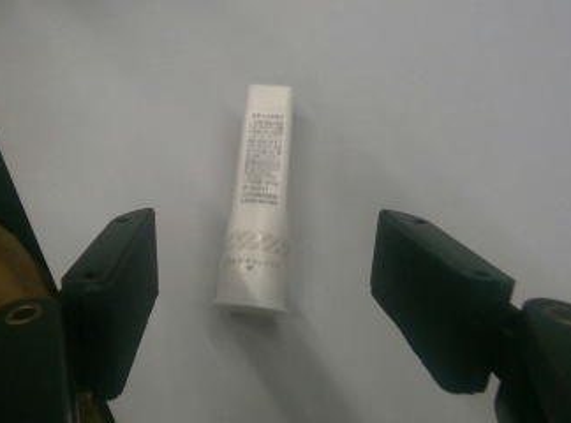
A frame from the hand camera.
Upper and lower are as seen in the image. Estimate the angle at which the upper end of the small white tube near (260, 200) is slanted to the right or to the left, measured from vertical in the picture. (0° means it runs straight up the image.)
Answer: Right by 6 deg
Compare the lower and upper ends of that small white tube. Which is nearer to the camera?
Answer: Lower
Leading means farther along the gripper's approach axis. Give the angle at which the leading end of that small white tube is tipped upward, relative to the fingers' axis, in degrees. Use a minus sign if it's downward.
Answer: 52
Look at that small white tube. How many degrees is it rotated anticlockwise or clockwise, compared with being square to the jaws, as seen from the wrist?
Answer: Clockwise by 9 deg
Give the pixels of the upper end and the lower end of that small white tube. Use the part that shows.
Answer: (271, 85) and (249, 313)
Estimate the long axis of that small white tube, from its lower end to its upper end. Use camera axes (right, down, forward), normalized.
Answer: (0.07, -0.93, 0.35)
